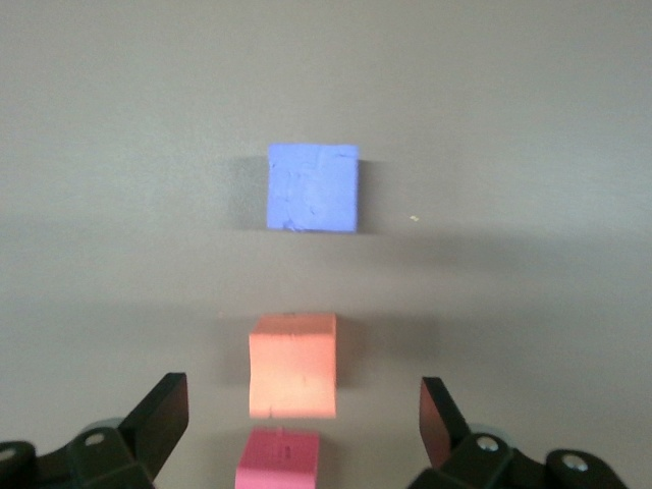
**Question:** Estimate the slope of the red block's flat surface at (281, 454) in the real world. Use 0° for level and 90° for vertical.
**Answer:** 88°

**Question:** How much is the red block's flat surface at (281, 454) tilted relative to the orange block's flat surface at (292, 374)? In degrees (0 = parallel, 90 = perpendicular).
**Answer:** 85°

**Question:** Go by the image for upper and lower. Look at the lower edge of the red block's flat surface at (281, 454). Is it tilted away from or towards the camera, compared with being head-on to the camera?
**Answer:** towards

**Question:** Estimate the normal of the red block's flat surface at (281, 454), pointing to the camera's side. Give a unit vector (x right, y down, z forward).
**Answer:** x=0.08, y=-0.99, z=-0.13

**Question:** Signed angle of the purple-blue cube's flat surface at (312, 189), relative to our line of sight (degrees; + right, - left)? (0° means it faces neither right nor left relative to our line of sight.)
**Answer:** -5

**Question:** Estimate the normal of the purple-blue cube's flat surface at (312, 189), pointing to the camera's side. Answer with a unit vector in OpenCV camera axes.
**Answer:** x=-0.05, y=0.02, z=-1.00

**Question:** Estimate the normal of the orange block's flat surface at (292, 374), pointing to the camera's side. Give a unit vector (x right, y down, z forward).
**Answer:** x=-0.03, y=0.04, z=-1.00

